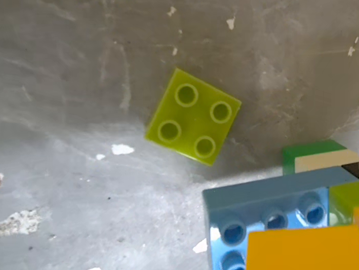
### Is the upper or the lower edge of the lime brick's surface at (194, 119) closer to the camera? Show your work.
Normal (right, down, forward): [0.04, 0.19, -0.98]
Result: upper

